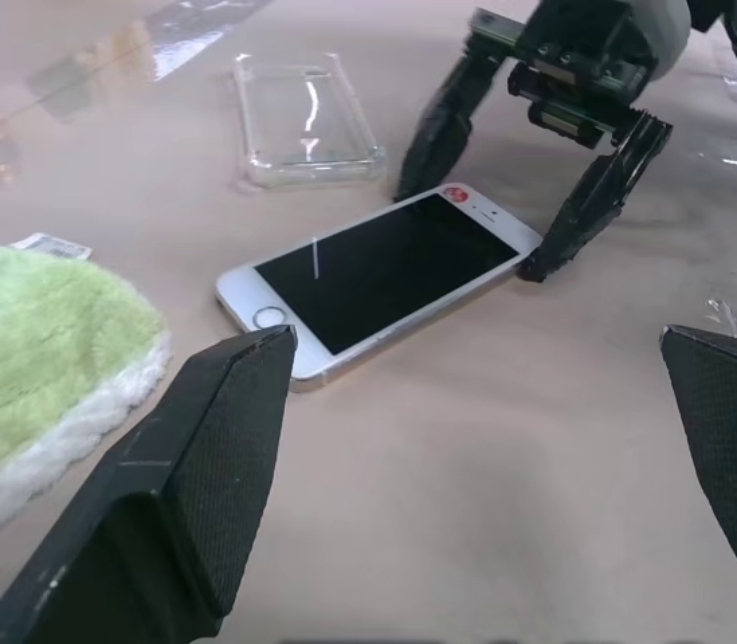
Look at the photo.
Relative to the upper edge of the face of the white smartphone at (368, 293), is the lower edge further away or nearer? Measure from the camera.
nearer
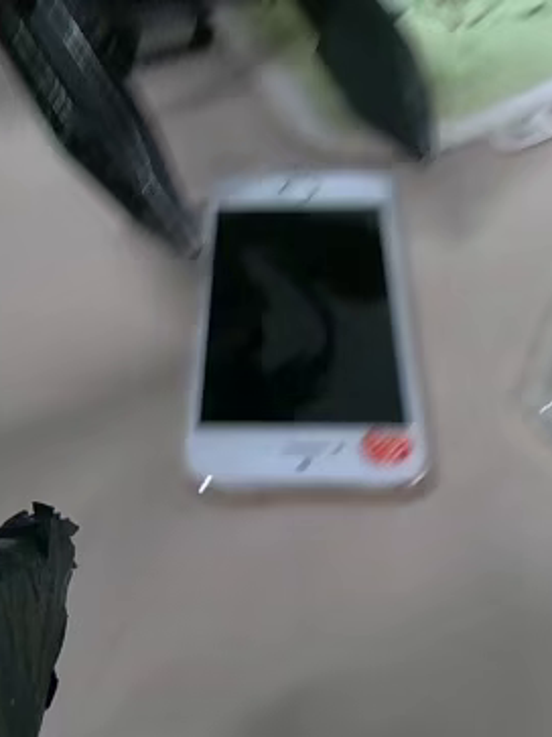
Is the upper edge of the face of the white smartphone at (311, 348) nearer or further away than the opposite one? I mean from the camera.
further away
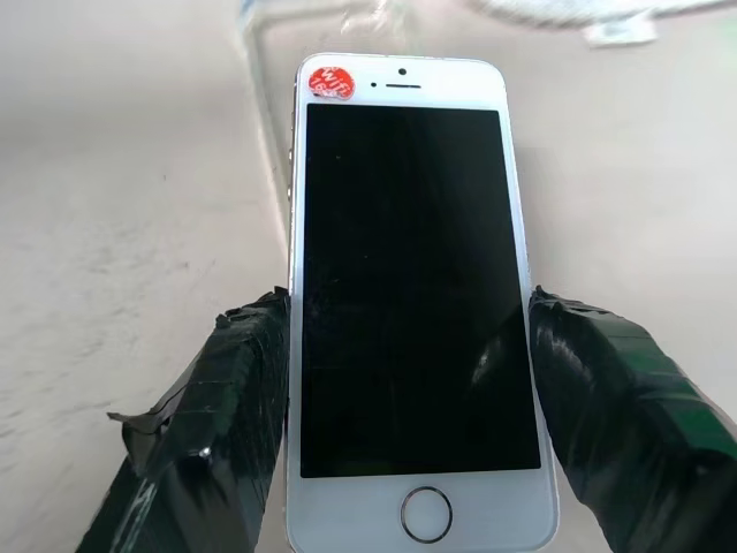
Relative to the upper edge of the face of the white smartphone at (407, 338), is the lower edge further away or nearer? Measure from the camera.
nearer
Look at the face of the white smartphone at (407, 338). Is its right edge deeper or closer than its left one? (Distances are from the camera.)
deeper
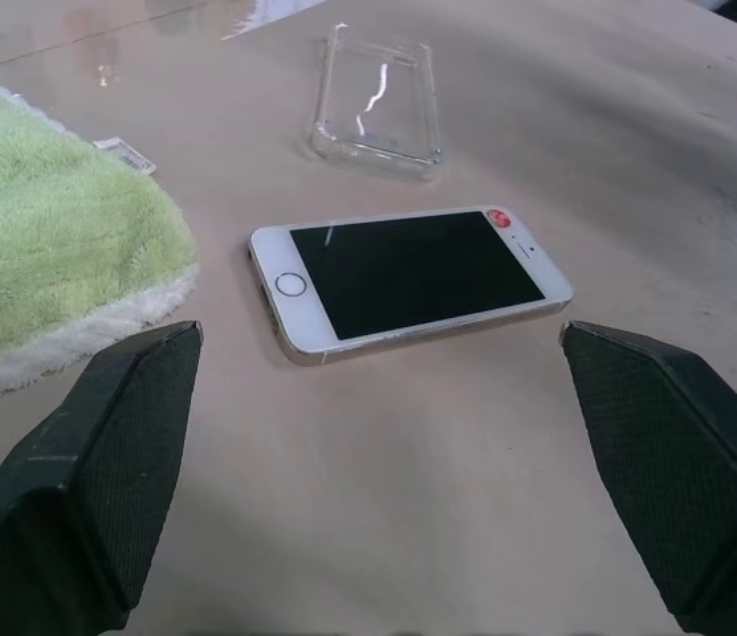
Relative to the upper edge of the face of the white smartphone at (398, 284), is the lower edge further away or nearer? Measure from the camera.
nearer
